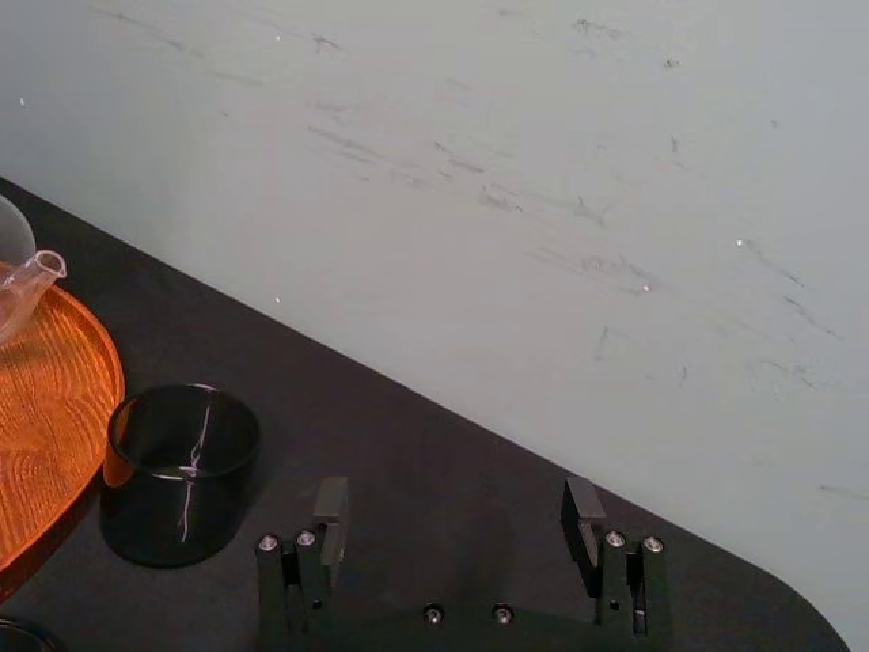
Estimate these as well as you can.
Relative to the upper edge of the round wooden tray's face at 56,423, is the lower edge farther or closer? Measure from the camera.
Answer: closer
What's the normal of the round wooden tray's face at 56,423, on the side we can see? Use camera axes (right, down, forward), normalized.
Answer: x=0.32, y=-0.84, z=-0.43
